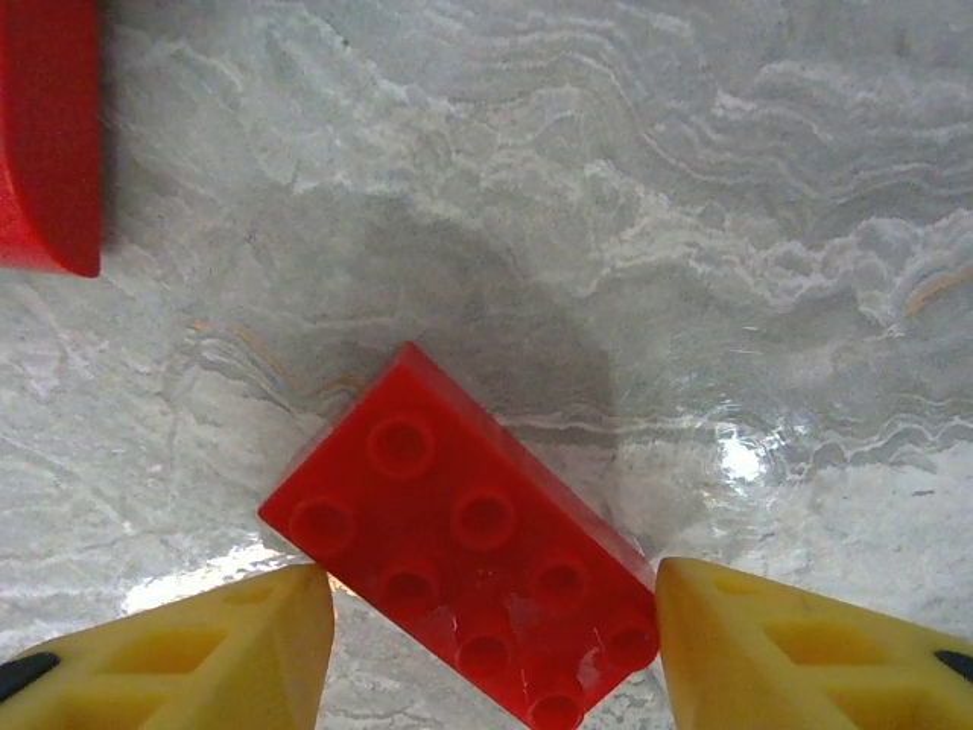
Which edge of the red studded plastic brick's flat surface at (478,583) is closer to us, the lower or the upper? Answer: The upper edge.
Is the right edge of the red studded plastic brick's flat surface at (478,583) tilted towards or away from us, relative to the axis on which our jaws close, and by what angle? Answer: Away from us by 6°.
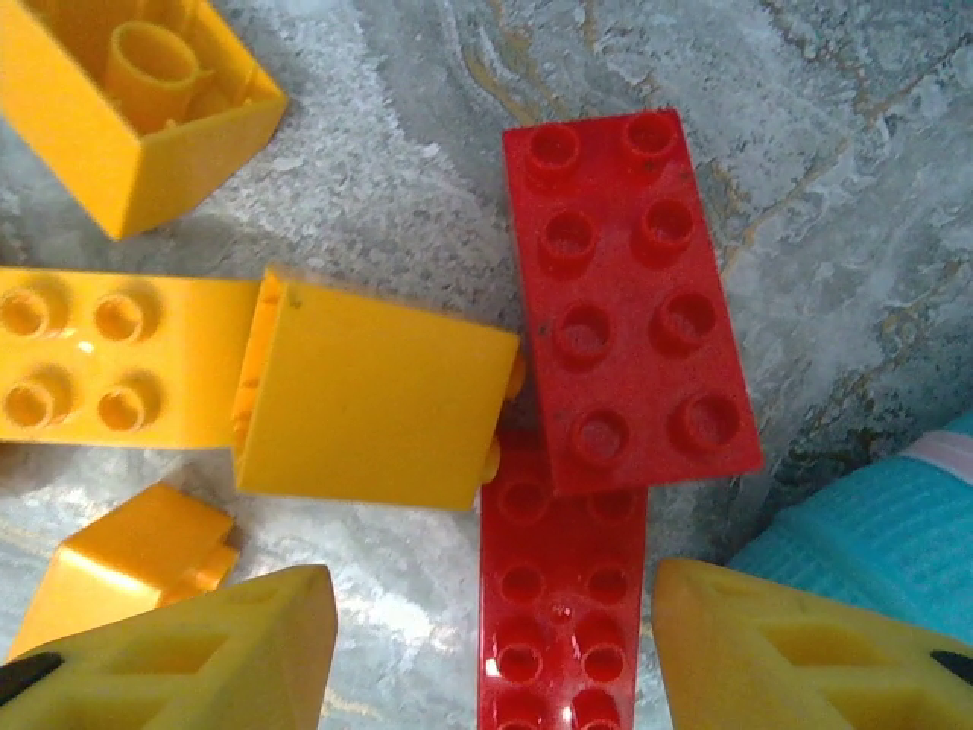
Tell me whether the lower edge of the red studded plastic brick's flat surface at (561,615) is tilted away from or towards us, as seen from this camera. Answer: Away from us.
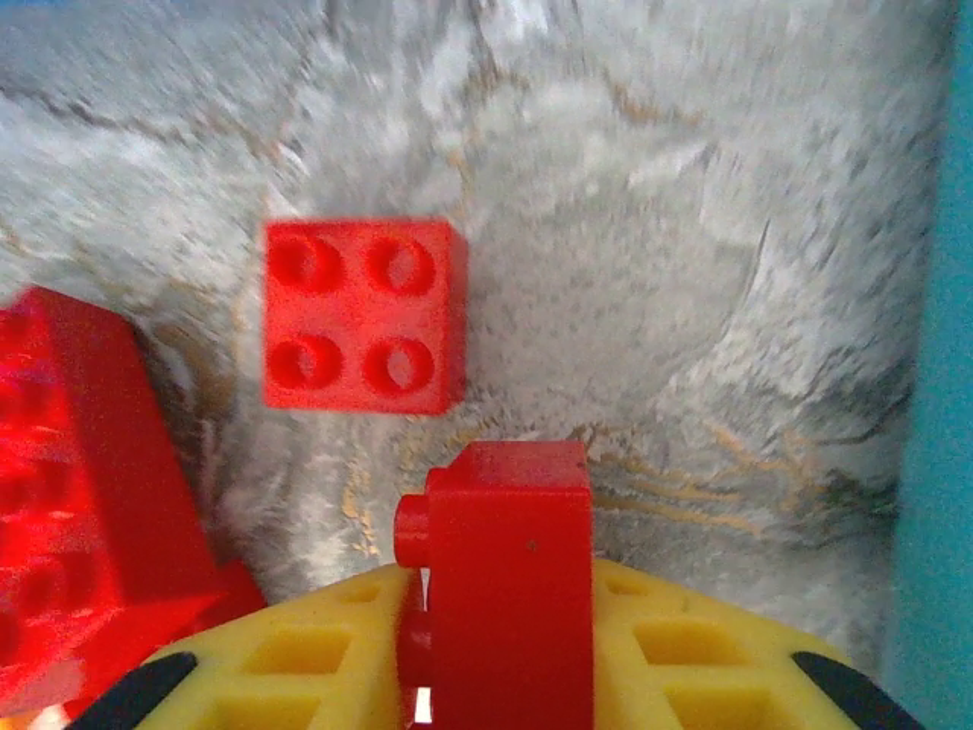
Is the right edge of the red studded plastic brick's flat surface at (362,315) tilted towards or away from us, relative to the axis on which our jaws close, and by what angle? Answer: Towards us by 4°.
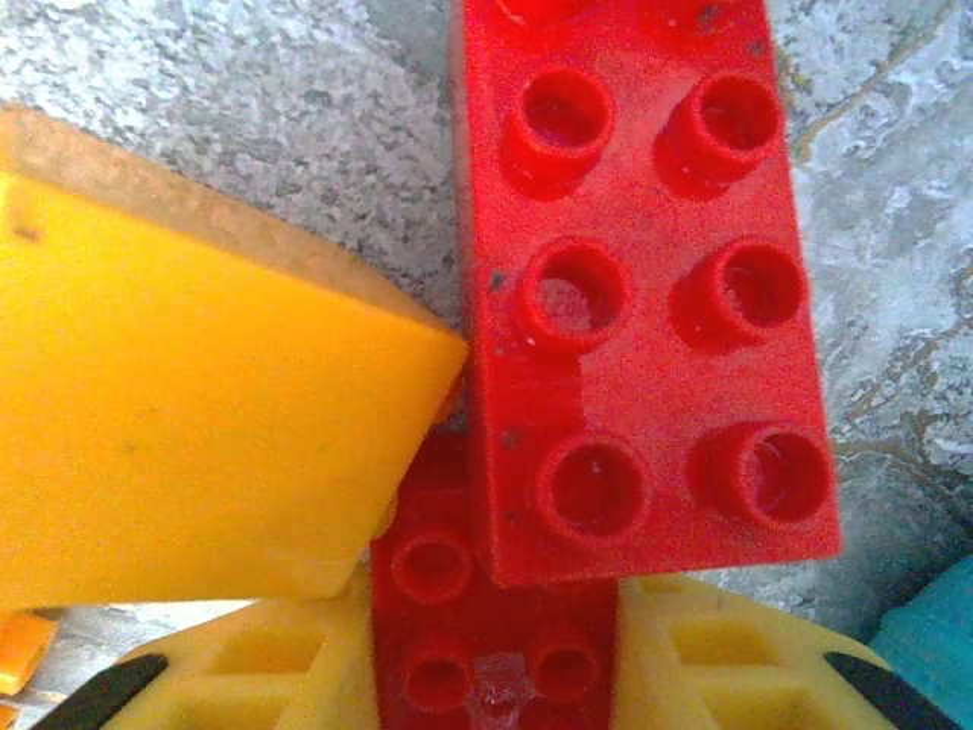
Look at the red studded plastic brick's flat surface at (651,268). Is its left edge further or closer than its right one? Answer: Closer.
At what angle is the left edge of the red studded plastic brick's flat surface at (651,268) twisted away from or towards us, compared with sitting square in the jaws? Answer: Towards us by 6°.
